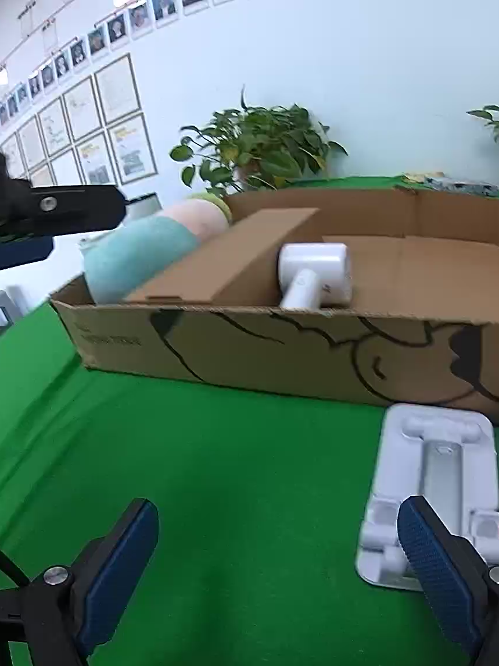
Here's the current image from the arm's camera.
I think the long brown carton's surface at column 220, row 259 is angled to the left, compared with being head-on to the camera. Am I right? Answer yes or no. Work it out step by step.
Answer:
Normal (right, down, forward): [-0.16, -0.85, -0.51]
Result: yes
